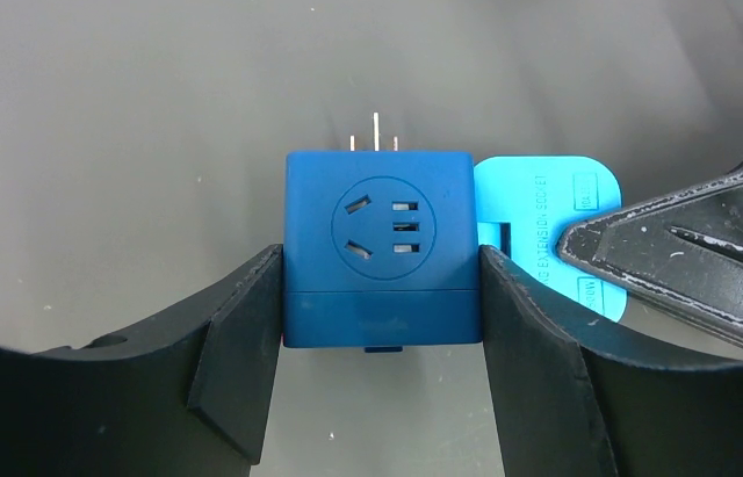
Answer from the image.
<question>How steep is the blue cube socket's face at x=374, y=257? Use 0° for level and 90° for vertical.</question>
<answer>3 degrees</answer>
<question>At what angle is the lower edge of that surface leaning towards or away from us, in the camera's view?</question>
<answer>towards us by 3 degrees</answer>
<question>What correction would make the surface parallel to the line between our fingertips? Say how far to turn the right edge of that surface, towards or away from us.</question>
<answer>turn it towards us by 4 degrees</answer>
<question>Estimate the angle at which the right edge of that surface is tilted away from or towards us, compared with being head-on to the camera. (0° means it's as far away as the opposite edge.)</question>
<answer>away from us by 2 degrees</answer>
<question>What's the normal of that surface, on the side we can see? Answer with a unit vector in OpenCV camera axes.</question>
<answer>(0.03, -0.08, -1.00)</answer>
